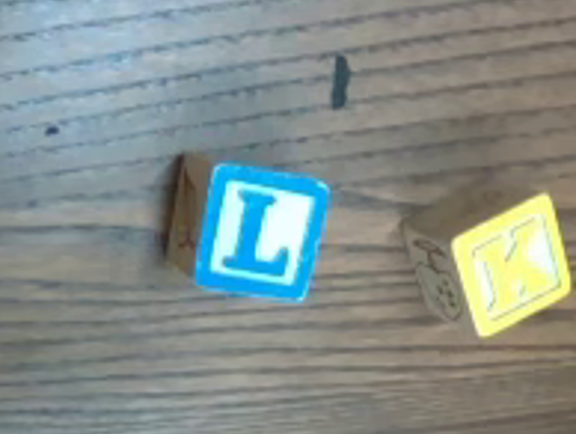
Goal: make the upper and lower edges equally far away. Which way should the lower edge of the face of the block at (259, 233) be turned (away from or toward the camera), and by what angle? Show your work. Normal (right, down, forward): [0.33, 0.14, -0.93]
Result: turn it toward the camera by 10°
